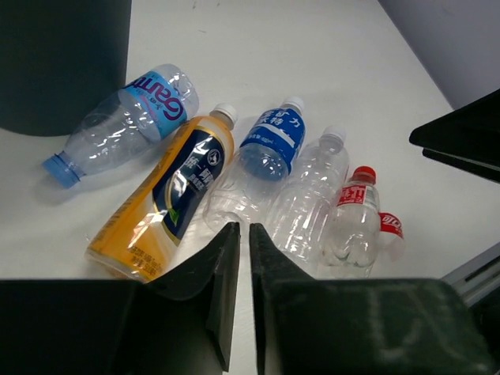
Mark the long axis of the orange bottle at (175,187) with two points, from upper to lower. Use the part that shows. (228,105) and (118,275)
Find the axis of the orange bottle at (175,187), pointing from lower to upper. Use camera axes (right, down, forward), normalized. [0.37, -0.76, 0.54]
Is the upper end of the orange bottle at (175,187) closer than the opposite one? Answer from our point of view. No.
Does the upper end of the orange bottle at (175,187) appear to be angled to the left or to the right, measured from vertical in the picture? Right.
